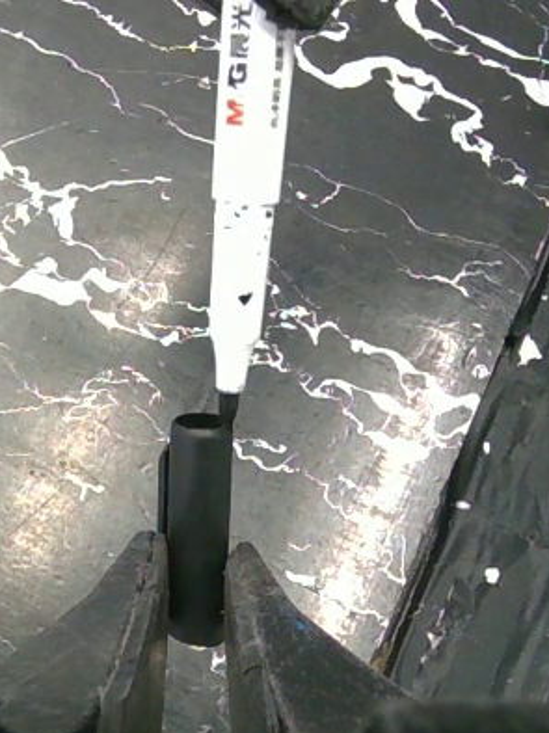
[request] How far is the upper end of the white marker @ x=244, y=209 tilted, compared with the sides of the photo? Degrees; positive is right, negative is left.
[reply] 3
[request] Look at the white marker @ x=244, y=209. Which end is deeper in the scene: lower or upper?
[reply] lower
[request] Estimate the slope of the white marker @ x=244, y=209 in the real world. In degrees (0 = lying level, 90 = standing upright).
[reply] 37°
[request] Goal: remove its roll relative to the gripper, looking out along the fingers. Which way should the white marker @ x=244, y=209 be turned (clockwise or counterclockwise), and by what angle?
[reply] turn it counterclockwise by 2°
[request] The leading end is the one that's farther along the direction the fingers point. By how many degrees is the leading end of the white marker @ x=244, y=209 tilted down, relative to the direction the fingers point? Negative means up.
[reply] -68
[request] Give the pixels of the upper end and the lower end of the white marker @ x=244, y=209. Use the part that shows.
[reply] x=256, y=0 and x=233, y=393
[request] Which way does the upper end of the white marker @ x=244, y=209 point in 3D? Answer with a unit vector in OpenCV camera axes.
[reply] [0.07, -0.93, -0.37]
